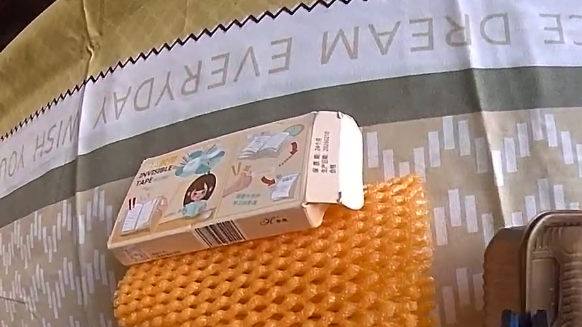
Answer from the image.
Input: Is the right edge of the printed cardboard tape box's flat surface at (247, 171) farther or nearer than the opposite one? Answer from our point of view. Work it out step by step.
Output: Normal (right, down, forward): (-0.33, -0.74, -0.59)
Result: Nearer.
